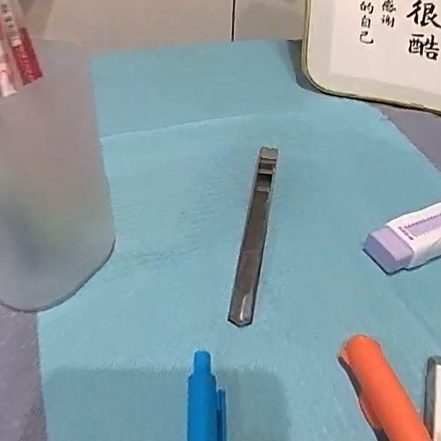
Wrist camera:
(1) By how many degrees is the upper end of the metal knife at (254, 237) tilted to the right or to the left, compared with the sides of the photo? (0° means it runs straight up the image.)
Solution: 10 degrees to the right.
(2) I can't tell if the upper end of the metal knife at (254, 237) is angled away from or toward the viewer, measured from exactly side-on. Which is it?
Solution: Away from the viewer.
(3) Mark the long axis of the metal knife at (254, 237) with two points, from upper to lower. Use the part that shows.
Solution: (270, 147) and (238, 327)
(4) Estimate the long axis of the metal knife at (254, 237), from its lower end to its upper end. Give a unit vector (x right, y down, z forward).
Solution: x=0.17, y=-0.65, z=0.74
